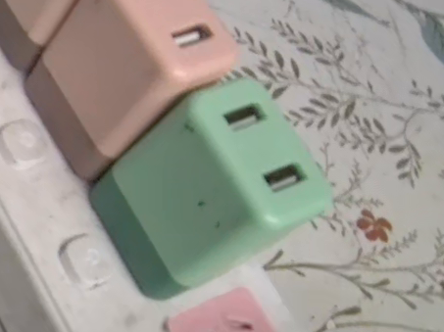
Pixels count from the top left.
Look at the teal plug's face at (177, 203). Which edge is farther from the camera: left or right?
left

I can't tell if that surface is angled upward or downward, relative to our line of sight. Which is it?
down

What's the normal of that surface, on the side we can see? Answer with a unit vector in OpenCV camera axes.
(-0.59, 0.21, -0.78)

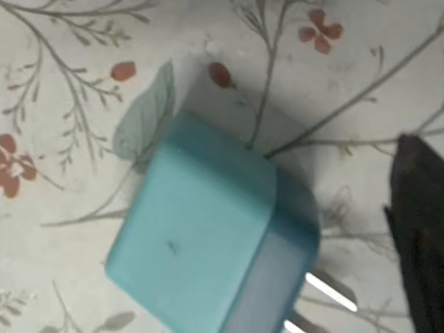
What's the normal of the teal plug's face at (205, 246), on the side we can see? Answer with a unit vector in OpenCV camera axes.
(-0.13, 0.33, -0.93)

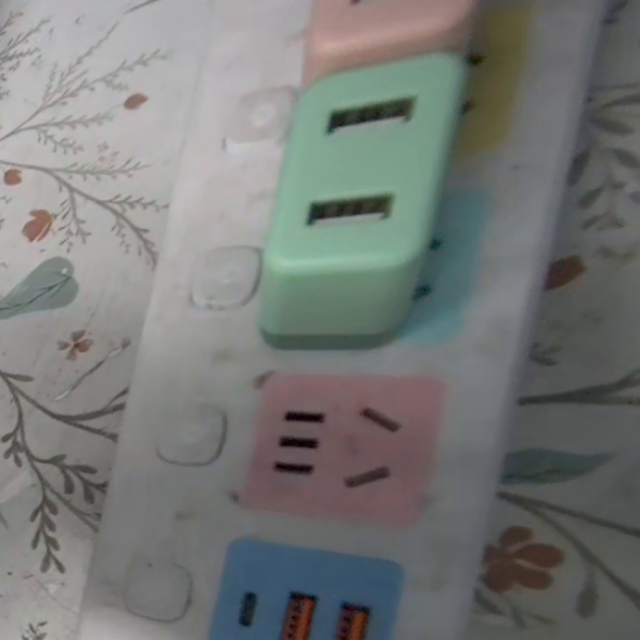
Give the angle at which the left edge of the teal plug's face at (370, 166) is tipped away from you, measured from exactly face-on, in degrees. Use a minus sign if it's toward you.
-2

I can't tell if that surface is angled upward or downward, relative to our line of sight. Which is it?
up

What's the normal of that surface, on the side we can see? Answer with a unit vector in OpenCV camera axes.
(0.03, -0.37, -0.93)

